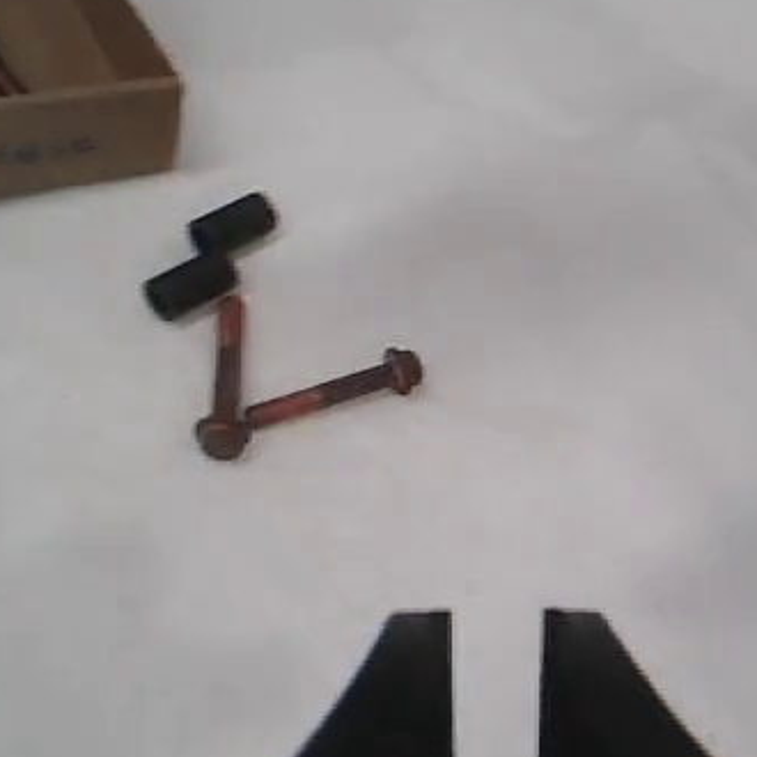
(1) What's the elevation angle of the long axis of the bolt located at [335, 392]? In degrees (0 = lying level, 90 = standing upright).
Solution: 2 degrees.
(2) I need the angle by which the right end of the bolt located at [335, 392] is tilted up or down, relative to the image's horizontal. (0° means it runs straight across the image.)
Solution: 18 degrees up.
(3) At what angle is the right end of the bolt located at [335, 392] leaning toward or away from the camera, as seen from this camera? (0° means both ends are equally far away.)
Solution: 22 degrees away from the camera.
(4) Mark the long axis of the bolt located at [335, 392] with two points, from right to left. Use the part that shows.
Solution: [422, 365] and [246, 421]
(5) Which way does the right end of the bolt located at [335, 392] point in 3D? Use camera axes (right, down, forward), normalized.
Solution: x=0.87, y=-0.28, z=0.40
